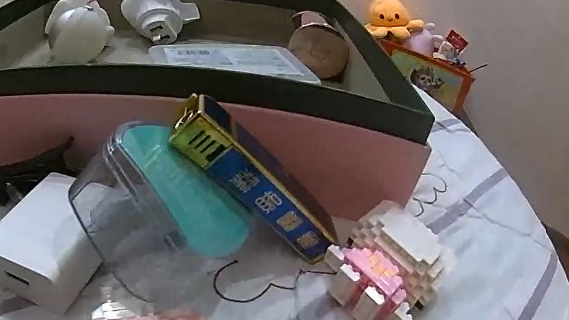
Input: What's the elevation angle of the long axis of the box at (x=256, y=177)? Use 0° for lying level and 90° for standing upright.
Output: 41°
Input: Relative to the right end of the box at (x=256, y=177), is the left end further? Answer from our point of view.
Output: No
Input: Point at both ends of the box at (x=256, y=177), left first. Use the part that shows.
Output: (x=177, y=111) and (x=330, y=249)
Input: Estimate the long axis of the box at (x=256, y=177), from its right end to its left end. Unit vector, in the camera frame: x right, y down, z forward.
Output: (-0.60, -0.60, -0.52)
